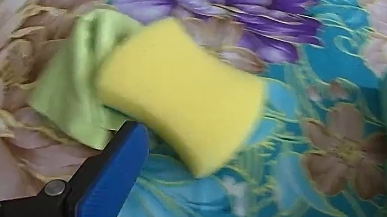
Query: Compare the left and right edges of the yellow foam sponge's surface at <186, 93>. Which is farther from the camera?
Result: right
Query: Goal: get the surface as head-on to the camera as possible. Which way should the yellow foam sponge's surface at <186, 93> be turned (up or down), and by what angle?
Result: turn it down by 25 deg
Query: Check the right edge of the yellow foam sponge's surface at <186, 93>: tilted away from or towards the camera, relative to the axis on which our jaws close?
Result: away
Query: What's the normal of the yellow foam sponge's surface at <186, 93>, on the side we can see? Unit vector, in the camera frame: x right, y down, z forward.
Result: x=0.17, y=-0.37, z=-0.91
